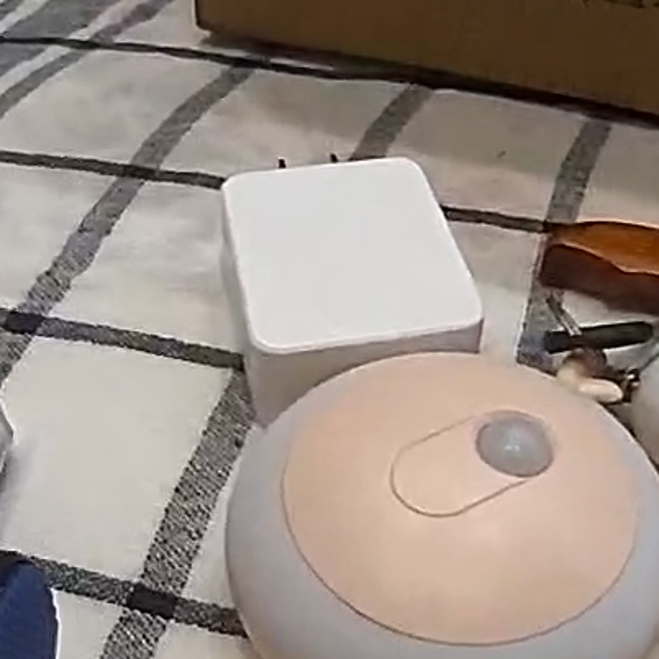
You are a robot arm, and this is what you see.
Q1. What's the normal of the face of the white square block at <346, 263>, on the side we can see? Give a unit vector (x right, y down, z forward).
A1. (0.00, -0.70, -0.71)

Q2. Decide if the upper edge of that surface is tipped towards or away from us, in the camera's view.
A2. away from us

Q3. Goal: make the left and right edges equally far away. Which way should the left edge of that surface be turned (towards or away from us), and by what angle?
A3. turn it 1 degree away from us

